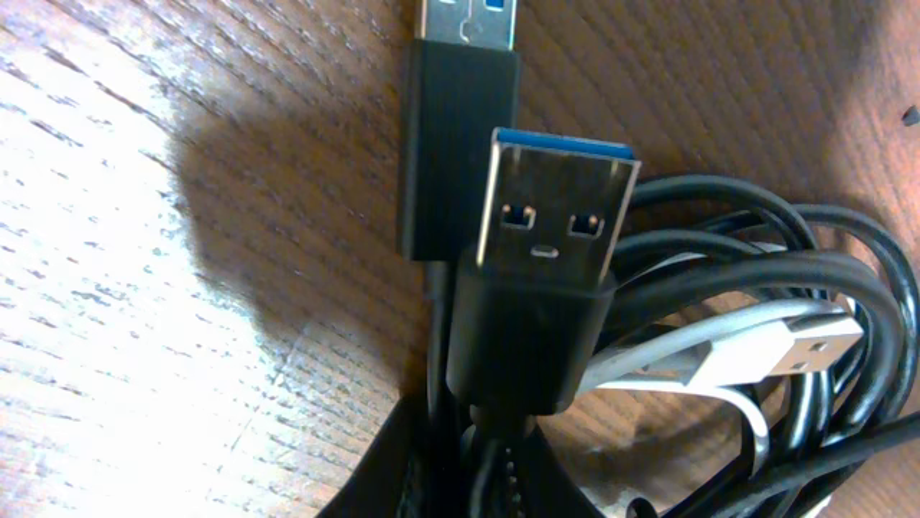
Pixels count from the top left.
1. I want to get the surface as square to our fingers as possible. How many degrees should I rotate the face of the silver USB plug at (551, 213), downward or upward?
Turn it 1° up.
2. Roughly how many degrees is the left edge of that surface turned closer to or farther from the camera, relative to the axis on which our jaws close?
1° closer.
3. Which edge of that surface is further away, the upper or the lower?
Lower.
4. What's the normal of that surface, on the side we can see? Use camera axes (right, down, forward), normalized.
x=0.00, y=0.45, z=-0.89
